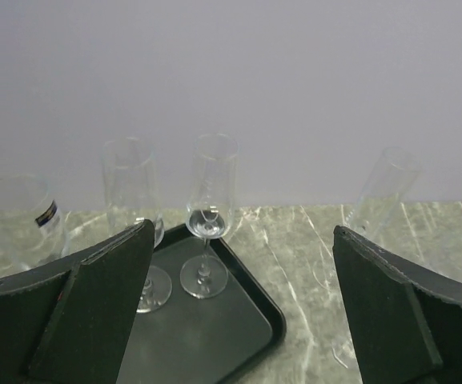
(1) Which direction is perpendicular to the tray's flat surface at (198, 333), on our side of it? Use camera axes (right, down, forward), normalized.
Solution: (0.10, -0.72, -0.68)
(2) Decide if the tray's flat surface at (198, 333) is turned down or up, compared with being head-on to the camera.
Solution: Up
